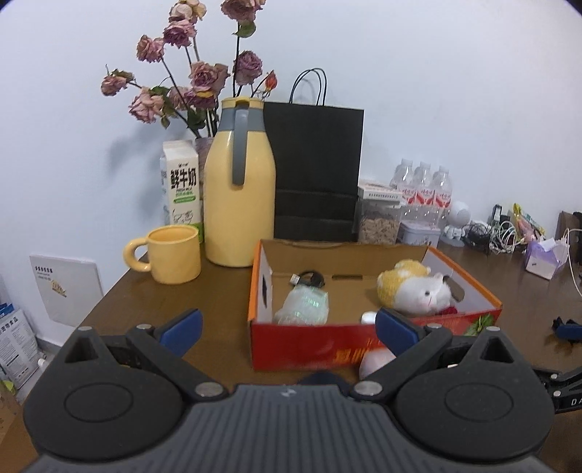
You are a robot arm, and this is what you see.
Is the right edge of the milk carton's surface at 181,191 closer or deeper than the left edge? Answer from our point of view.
Deeper
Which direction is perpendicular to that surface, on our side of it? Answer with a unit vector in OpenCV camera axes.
(0.57, 0.28, -0.77)
